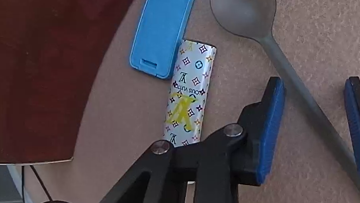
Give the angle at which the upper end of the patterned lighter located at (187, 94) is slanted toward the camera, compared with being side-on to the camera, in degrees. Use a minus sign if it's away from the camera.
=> 5
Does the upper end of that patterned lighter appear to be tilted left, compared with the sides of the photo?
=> no
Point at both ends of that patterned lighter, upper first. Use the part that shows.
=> (197, 41) and (181, 147)
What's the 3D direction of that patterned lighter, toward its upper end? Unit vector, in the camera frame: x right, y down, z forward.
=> (0.18, -0.98, -0.12)
